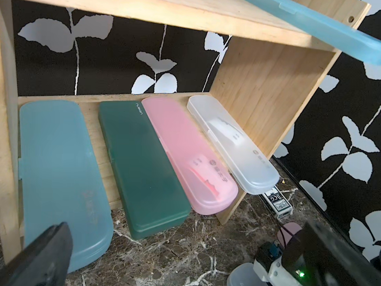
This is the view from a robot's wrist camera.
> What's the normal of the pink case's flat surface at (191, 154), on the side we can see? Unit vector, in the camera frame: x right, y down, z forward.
(0.30, -0.70, -0.65)
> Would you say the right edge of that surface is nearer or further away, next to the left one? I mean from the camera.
further away
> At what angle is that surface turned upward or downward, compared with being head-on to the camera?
45° up
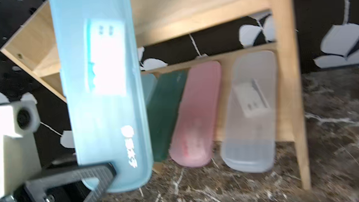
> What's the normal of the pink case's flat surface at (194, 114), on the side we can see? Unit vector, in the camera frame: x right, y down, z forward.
(-0.45, -0.58, -0.68)
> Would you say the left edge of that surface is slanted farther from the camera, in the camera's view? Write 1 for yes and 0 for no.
1
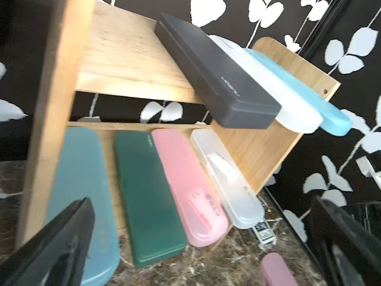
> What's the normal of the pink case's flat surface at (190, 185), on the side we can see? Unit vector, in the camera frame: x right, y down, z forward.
(0.38, -0.70, -0.61)
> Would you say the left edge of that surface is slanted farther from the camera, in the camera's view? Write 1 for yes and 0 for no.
0
